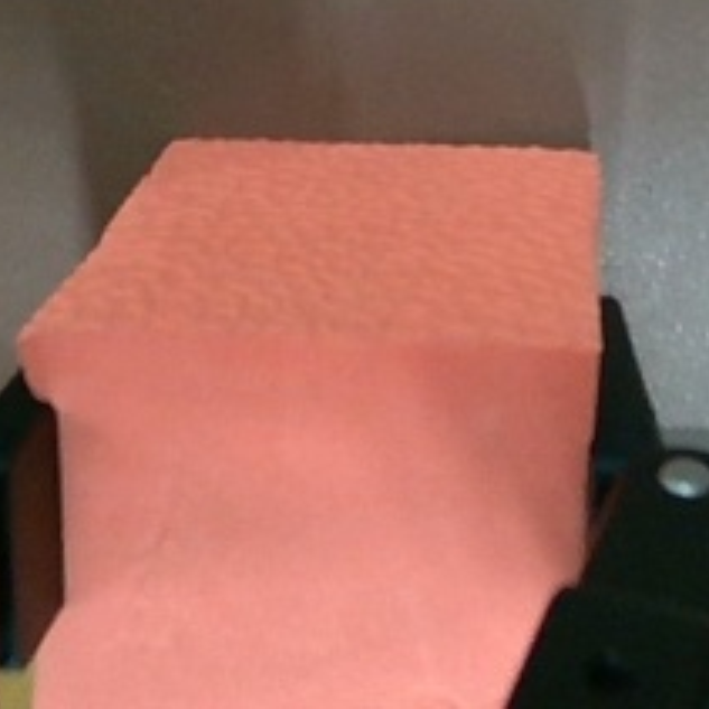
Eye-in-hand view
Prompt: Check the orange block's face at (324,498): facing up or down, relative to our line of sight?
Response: down

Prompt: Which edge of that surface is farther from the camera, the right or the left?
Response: the left edge

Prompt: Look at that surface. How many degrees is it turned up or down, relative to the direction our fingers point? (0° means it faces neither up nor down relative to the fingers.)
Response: down by 5°

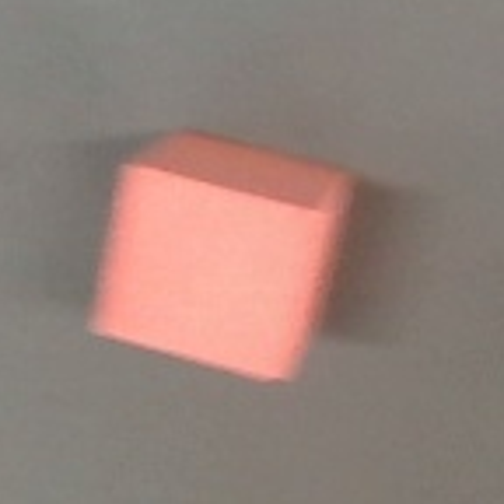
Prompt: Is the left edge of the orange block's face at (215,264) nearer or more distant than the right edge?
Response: more distant

